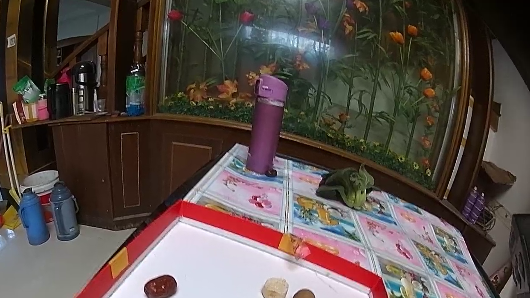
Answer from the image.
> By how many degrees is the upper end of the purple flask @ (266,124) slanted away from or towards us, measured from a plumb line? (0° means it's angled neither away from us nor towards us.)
Towards us by 1 degree
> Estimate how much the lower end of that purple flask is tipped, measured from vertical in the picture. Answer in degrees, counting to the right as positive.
-7
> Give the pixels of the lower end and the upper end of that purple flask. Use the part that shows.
(259,174) and (272,75)
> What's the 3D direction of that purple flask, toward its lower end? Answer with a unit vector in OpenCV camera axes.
x=-0.17, y=0.96, z=0.21
